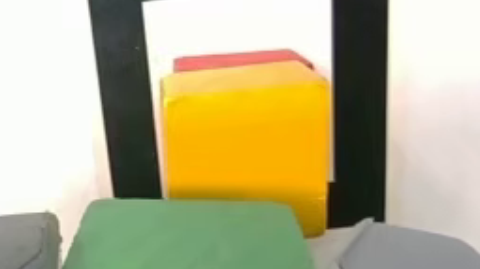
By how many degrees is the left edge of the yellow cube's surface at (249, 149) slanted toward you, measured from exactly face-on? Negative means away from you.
8

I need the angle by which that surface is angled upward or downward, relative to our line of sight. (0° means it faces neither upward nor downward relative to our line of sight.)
downward by 11 degrees

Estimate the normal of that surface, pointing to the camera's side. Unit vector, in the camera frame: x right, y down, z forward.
(0.13, 0.18, -0.98)

